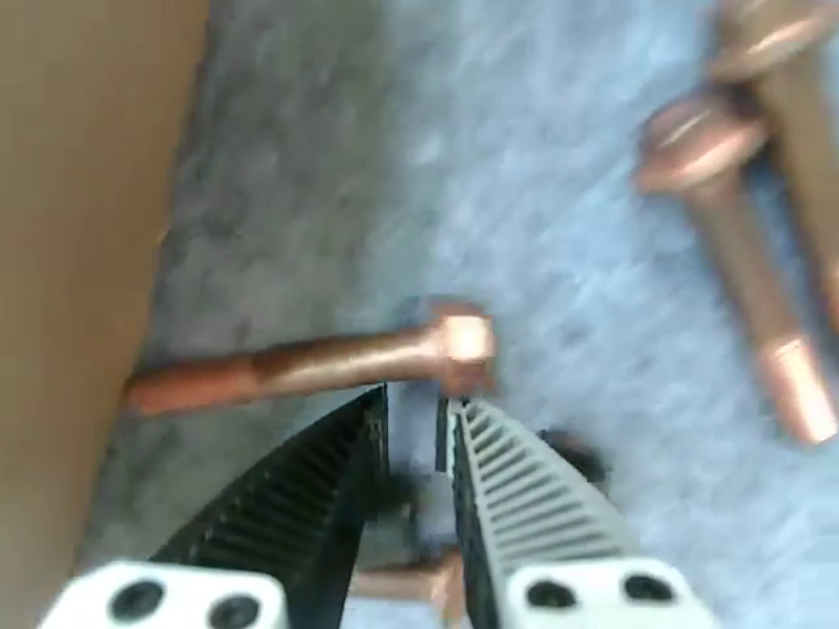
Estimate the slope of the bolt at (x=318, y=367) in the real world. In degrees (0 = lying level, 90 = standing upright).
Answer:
2 degrees.
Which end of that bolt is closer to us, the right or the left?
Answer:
The right end.
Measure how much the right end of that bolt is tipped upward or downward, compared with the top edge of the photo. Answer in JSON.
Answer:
{"direction": "up", "degrees": 8}
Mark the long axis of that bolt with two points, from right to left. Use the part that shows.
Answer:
(x=495, y=342) and (x=121, y=395)
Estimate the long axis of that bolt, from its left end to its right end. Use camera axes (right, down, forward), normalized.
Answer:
(0.98, -0.15, -0.12)
